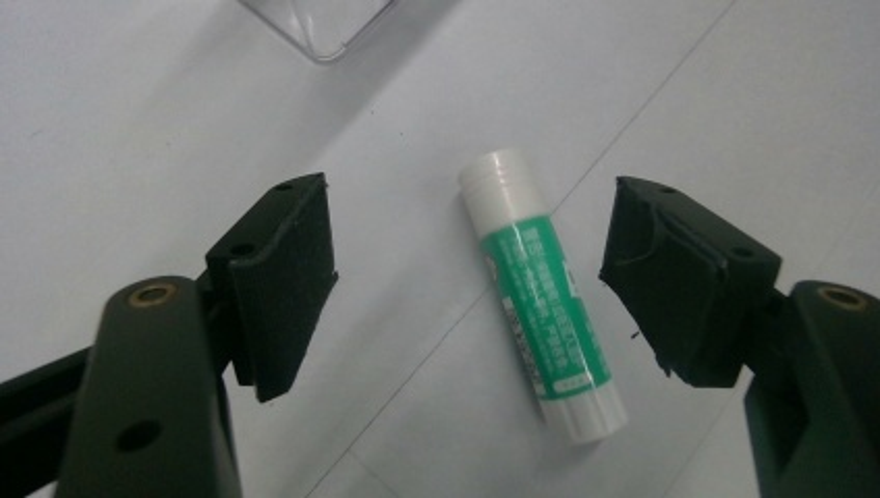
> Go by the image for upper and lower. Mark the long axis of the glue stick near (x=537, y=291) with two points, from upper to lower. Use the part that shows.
(x=486, y=155) and (x=594, y=440)
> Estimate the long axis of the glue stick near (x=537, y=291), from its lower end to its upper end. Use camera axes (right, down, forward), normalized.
x=-0.32, y=-0.93, z=0.18
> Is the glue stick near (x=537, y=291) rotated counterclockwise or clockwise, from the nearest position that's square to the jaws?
counterclockwise
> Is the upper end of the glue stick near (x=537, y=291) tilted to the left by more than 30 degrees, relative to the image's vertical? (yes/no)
no
